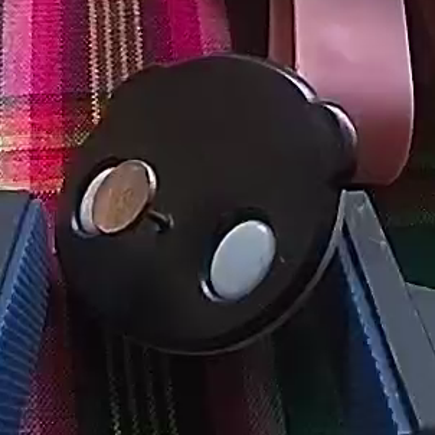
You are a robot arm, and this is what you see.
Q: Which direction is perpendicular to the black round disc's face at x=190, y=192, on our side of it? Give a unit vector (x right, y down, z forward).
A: (-0.35, -0.24, -0.90)
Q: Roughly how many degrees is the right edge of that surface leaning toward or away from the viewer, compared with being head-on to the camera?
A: 23 deg toward
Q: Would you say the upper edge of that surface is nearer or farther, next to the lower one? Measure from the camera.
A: farther
